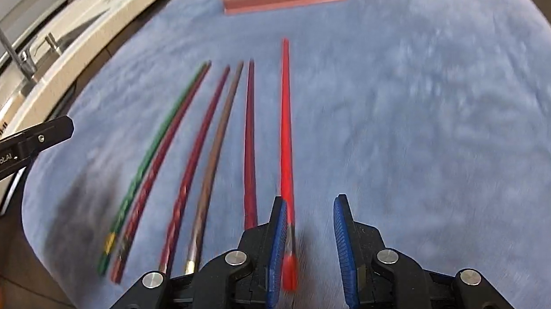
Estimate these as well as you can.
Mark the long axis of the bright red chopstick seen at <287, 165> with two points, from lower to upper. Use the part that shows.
<292, 291> and <284, 38>
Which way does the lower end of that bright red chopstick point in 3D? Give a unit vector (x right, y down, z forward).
x=0.00, y=0.82, z=-0.58
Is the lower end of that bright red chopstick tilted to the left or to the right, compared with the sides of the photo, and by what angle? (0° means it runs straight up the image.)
2 degrees to the right
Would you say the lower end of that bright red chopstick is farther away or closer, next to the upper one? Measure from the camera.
closer
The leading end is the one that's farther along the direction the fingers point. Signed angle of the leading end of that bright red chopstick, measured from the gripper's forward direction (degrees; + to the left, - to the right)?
5
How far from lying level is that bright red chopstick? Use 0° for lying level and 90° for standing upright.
1 degree
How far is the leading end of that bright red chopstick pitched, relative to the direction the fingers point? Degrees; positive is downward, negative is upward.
-37
